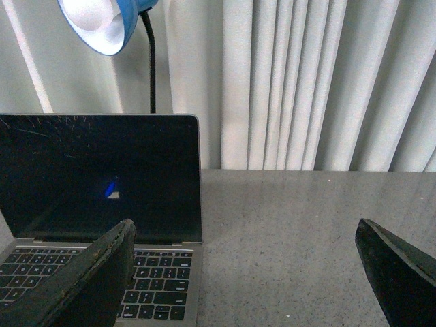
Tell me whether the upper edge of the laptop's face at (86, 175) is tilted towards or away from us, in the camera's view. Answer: towards
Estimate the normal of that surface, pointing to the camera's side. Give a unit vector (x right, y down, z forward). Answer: [-0.03, 0.49, -0.87]
